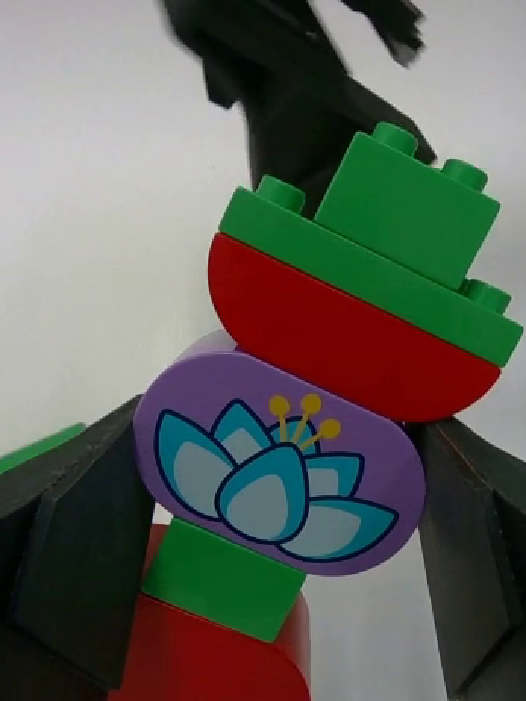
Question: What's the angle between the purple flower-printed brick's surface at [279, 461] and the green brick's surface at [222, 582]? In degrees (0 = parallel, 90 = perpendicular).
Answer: 5°

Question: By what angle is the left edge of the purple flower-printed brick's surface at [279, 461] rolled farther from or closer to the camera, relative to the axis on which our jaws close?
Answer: 0°

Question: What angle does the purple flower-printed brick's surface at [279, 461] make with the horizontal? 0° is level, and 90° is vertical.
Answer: 38°

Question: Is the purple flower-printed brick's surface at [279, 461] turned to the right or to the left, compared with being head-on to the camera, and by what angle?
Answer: 3° to the left

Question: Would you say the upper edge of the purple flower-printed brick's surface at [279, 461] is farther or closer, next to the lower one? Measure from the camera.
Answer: Closer

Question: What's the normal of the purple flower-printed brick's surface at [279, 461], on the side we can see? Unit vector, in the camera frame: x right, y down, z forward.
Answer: [-0.07, 0.26, -0.96]

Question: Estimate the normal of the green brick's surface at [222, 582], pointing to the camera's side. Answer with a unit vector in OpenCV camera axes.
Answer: [-0.09, 0.17, -0.98]

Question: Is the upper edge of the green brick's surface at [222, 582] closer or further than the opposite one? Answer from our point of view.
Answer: Closer

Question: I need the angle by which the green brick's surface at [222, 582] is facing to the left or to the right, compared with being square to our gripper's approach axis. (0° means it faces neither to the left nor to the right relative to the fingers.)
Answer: 1° to the left

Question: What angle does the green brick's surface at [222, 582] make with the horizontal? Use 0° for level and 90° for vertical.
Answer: 33°

